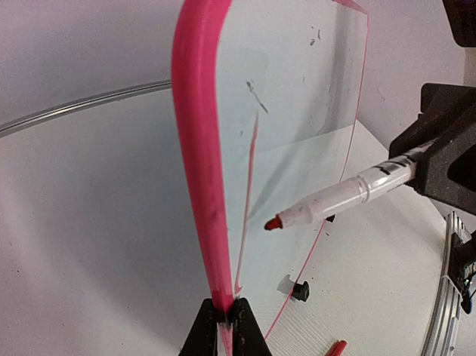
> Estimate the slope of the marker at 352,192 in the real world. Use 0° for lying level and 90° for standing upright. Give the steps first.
Ends: left 265,229; right 438,149
Axis, right to left (right, down, forward): [-0.93, 0.33, -0.12]
Up: [0.37, -0.60, -0.72]
Result: 27 deg
